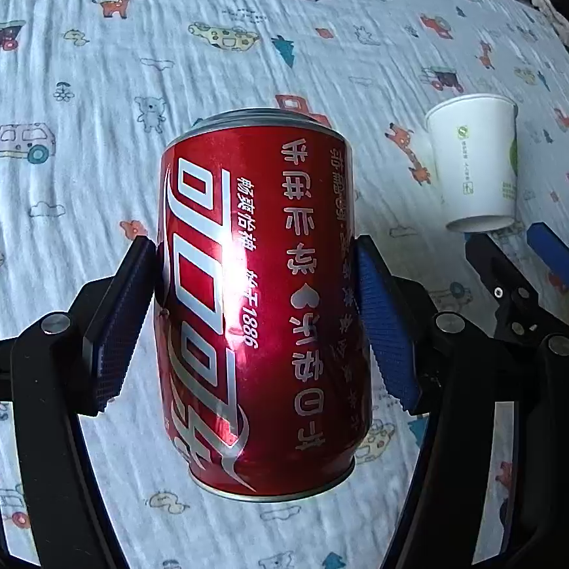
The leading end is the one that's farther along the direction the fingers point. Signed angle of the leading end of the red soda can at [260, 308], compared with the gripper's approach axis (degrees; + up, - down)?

54

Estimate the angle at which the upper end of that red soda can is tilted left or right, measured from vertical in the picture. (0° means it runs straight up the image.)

Left by 2 degrees.

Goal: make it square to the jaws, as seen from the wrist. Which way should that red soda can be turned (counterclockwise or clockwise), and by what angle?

Turn it clockwise by 2 degrees.

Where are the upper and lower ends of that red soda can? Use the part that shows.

[254, 109] and [267, 502]

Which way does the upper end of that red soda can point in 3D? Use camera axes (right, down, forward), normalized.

x=-0.04, y=-1.00, z=0.01

